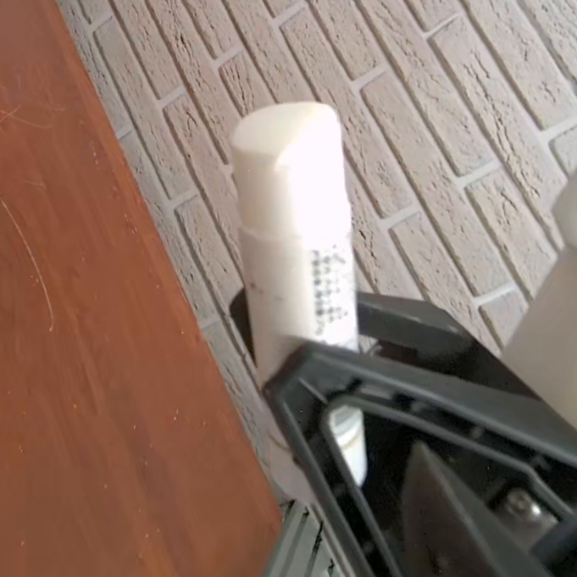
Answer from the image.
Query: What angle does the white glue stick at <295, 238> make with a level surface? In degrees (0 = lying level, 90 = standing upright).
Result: 27 degrees
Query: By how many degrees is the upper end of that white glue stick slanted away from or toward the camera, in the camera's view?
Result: toward the camera by 32 degrees
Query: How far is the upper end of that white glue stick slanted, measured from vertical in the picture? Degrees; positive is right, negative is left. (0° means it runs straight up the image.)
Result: -5
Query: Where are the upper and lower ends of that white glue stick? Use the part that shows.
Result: <283, 103> and <308, 383>
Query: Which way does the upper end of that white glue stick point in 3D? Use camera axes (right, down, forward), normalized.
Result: x=-0.08, y=-0.82, z=-0.57
